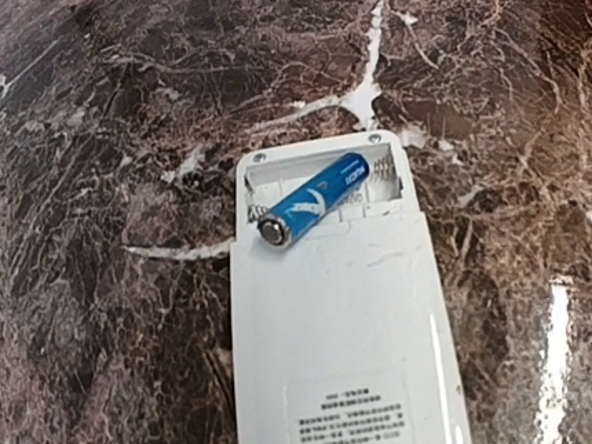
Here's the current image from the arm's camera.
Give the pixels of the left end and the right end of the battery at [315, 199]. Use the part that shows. [264, 239] and [366, 159]
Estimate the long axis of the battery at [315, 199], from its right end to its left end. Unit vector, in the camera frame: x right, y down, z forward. x=-0.61, y=0.50, z=-0.62
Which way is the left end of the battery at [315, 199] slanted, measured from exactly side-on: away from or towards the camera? Towards the camera
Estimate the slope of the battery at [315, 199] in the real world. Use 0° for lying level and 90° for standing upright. 22 degrees
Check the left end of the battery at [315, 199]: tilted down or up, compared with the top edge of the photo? Down
